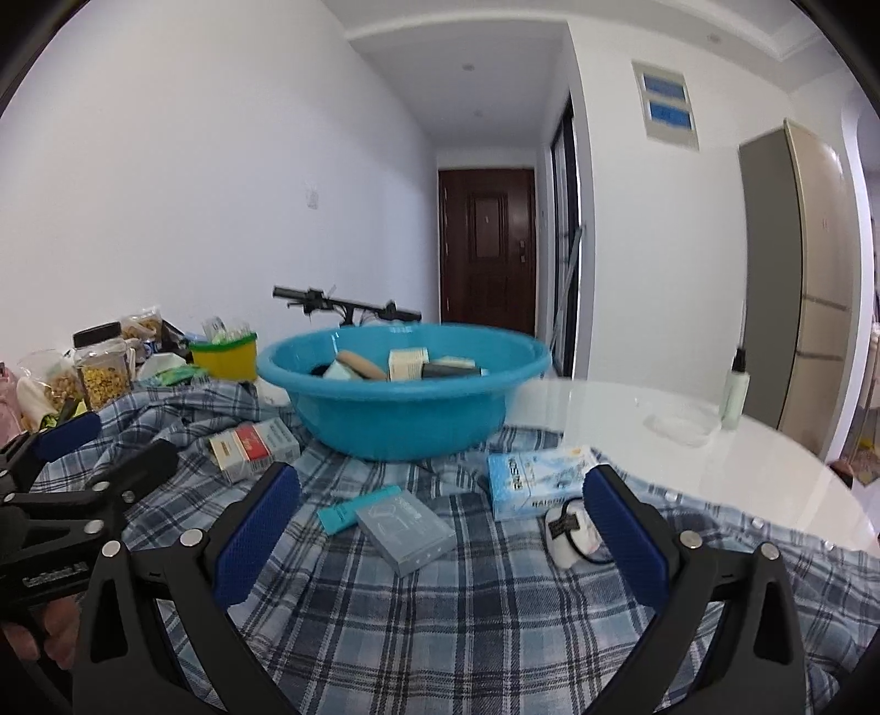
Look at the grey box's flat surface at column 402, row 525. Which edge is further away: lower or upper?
The upper edge
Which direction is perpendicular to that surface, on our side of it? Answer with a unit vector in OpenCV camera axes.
(-0.05, -0.95, -0.30)
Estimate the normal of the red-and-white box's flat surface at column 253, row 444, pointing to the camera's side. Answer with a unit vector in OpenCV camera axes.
(0.15, -0.91, -0.40)
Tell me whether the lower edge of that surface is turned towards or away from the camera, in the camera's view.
Towards the camera
